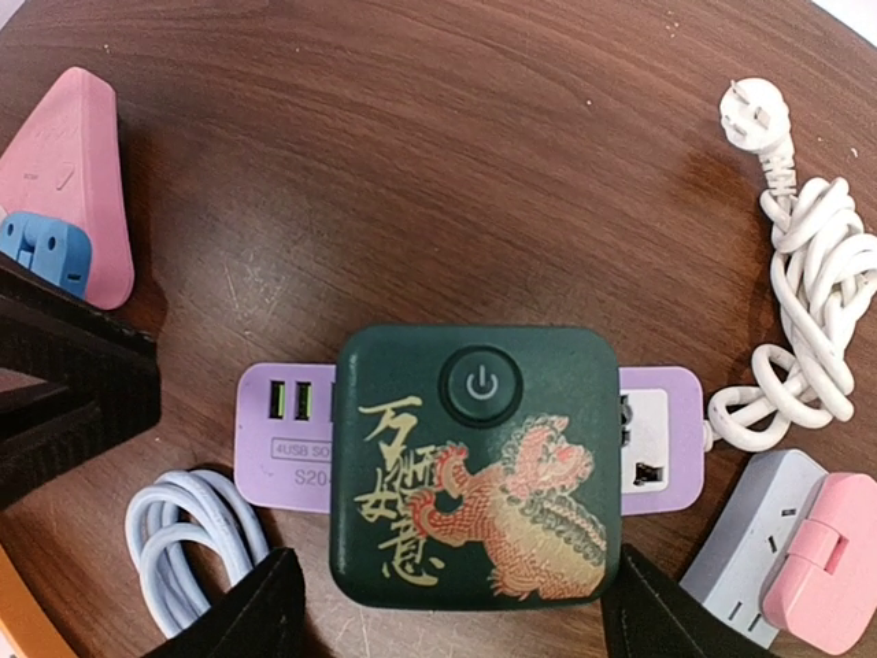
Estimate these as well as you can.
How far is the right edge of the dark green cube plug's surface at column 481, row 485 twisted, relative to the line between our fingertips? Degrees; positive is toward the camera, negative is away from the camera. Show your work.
Normal (right, down, forward): x=-0.03, y=-0.26, z=-0.97
Line between the fingertips: x=1.00, y=-0.02, z=-0.03
Result: 0
